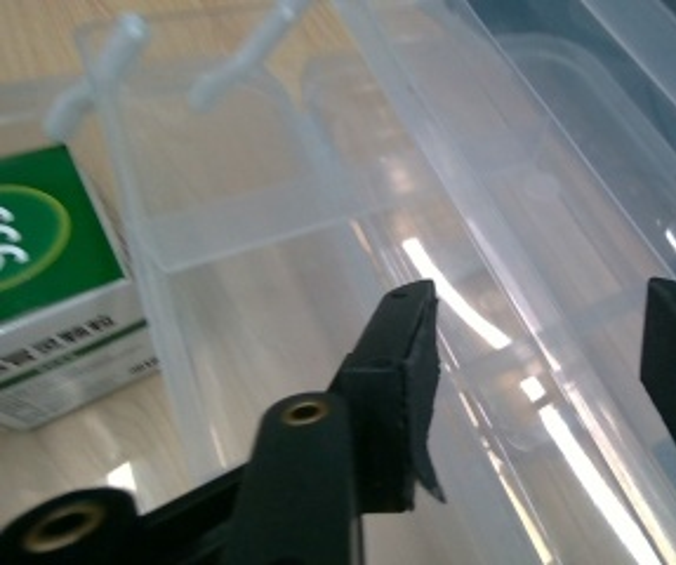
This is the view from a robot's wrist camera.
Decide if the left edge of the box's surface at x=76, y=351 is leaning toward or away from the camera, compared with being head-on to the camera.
toward
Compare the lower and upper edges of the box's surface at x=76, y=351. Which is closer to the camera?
upper
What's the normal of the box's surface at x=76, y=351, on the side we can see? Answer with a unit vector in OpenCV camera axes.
x=0.41, y=0.75, z=-0.51
